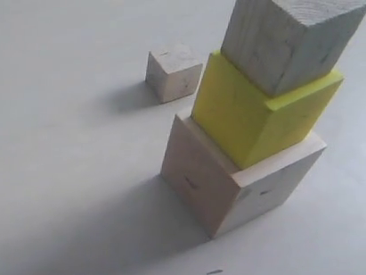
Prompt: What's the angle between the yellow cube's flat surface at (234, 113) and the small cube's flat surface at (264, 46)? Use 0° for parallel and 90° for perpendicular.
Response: 1 degree

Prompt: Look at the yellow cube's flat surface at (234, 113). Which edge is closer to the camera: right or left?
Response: the right edge

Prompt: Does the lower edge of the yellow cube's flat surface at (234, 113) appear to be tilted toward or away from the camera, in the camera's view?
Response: away from the camera

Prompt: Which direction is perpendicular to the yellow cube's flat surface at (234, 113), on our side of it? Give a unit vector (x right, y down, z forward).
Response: [-0.78, 0.35, -0.52]

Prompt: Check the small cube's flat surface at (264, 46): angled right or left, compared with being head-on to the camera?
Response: left

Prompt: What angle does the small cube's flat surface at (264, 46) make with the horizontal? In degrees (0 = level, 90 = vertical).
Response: 88 degrees

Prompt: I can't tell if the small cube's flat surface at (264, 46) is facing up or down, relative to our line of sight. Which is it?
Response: down

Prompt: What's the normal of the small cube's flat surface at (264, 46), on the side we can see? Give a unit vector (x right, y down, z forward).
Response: [-0.76, 0.36, -0.53]

